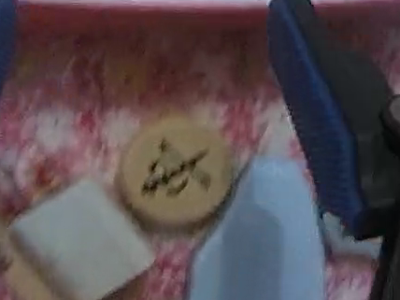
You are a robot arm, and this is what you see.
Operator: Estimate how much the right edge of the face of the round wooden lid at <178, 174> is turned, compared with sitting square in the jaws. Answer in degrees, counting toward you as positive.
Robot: -4
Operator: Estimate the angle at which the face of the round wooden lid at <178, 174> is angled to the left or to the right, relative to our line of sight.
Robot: 8 degrees right.
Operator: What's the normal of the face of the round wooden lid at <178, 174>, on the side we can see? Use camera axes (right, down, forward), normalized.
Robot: (0.18, -0.02, -0.98)
